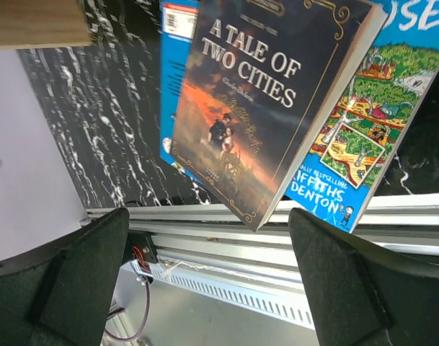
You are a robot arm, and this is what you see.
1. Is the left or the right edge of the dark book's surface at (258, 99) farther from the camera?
The left edge
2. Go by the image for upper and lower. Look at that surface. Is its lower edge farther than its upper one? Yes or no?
Yes
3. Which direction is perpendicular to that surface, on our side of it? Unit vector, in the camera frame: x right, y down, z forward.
[-0.71, 0.31, -0.63]
